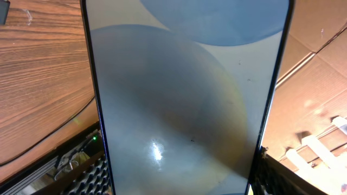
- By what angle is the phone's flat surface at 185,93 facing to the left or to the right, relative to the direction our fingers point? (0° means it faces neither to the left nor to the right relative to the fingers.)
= 1° left.
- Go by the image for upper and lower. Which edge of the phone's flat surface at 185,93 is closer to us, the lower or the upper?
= Upper.
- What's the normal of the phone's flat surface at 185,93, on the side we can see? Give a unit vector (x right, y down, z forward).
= x=-0.03, y=0.37, z=-0.93
